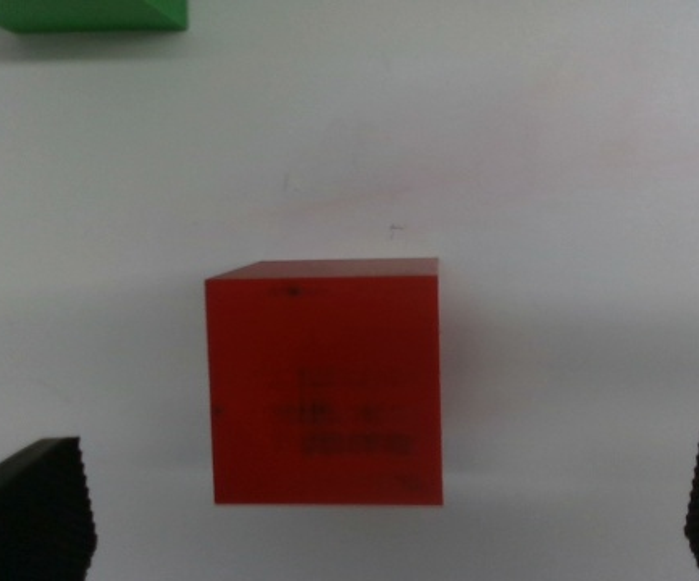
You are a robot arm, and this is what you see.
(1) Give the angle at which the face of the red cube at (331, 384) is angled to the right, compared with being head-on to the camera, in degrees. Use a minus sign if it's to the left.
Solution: -7
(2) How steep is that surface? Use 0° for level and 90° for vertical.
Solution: 0°
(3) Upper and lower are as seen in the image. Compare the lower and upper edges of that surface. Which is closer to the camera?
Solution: Upper
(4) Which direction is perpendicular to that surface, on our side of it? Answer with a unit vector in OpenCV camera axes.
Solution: (-0.10, 0.11, -0.99)
